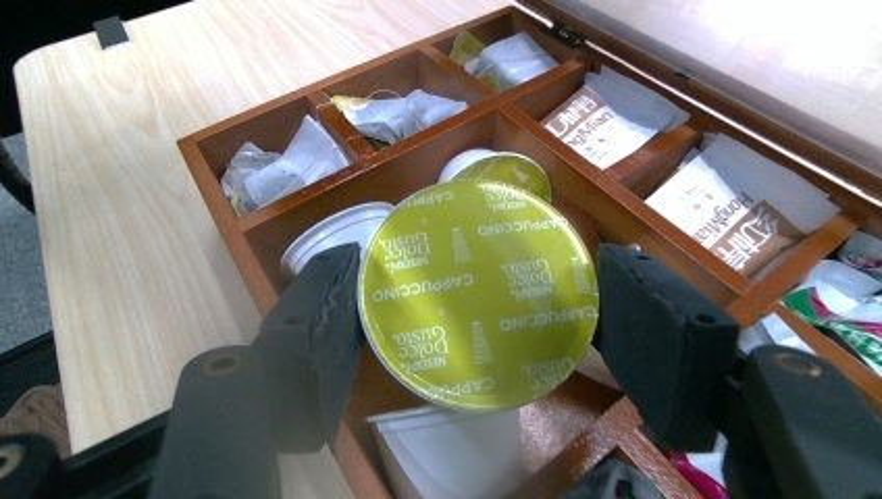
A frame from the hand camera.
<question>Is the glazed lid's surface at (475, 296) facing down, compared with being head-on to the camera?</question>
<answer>no</answer>
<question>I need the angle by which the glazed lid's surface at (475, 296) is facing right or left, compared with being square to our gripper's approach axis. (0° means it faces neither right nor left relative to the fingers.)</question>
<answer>left by 3°</answer>
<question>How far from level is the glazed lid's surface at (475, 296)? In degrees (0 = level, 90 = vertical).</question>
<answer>19°</answer>
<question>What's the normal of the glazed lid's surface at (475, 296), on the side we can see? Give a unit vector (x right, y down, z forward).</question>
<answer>(-0.04, -0.30, -0.95)</answer>
